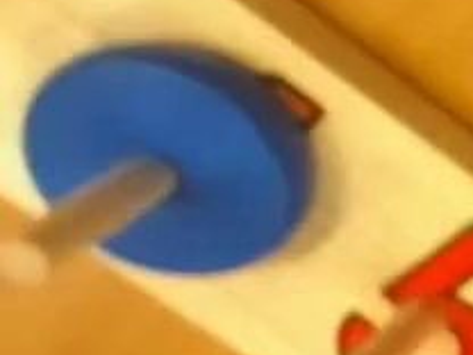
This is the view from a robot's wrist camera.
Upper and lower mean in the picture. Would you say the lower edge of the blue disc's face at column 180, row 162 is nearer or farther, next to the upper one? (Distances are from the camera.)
farther
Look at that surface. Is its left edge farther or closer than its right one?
farther
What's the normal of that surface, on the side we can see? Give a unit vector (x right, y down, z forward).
[-0.45, 0.36, -0.82]
